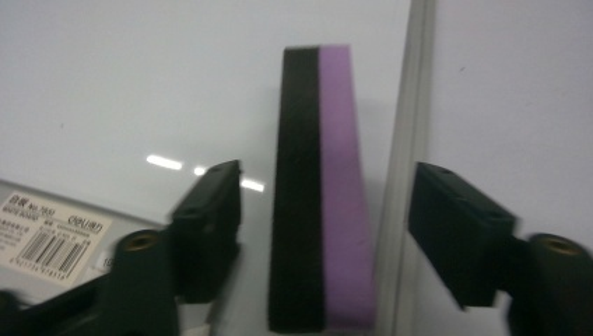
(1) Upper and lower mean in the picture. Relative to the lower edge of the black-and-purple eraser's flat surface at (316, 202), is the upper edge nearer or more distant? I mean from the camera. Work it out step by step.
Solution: Normal (right, down, forward): x=-0.02, y=-0.49, z=-0.87
Result: more distant
